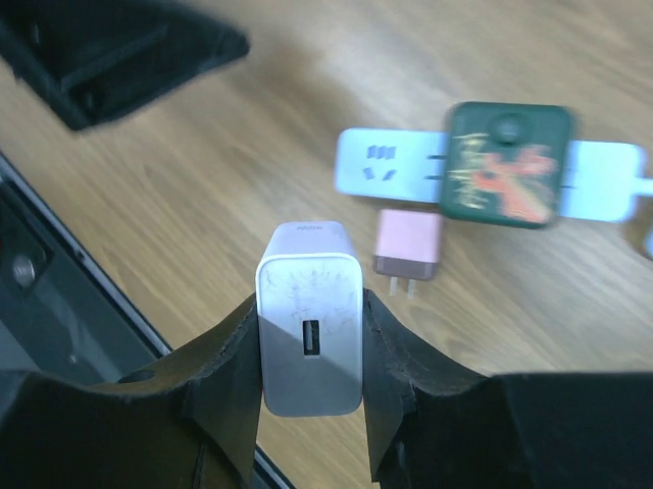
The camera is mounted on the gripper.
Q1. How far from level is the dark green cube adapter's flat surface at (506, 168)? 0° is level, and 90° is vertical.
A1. 2 degrees.

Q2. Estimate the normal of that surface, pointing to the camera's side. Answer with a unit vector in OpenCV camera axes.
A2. x=-0.33, y=0.05, z=-0.94

